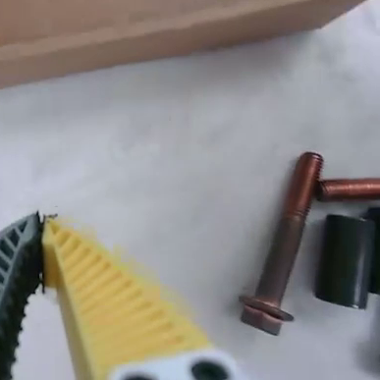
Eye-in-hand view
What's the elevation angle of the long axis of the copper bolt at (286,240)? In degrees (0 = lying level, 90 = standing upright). 5°
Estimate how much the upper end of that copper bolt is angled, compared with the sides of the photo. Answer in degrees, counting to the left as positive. -17
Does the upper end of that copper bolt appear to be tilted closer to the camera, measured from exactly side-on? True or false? False
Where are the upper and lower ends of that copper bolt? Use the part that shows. (313,153) and (259,328)
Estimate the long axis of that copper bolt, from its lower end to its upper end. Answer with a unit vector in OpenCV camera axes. x=0.34, y=-0.90, z=0.27
